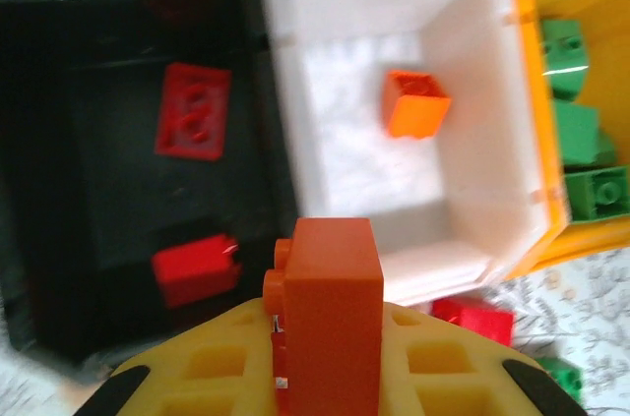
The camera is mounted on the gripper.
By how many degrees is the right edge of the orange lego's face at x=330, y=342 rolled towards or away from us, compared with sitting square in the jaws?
0 deg
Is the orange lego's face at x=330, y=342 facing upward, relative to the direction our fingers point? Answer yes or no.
Yes
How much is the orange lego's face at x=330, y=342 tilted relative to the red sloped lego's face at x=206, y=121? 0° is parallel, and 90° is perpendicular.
15 deg
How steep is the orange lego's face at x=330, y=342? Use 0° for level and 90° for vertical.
18 deg
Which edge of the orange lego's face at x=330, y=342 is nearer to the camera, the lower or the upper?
The upper edge
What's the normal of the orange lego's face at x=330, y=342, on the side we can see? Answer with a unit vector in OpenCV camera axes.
[-0.01, 0.30, -0.95]
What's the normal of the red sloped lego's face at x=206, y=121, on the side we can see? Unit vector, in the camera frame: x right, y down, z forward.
[0.18, 0.12, -0.98]
